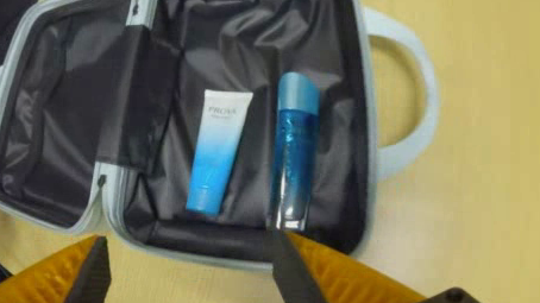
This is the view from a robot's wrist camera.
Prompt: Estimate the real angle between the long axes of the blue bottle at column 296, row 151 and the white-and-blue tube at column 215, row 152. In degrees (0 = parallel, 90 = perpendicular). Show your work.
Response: Ends: upper column 300, row 72; lower column 288, row 230
Axis, lower to upper (right, down, forward): x=0.07, y=-1.00, z=0.07
Other ends: upper column 230, row 88; lower column 199, row 215
Other axis, lower to upper: x=0.15, y=-0.95, z=0.29
Result: 14°.

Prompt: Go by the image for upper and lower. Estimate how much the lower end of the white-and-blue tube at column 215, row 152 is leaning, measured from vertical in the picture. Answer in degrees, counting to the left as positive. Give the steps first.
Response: Ends: lower column 199, row 215; upper column 230, row 88
Result: 14

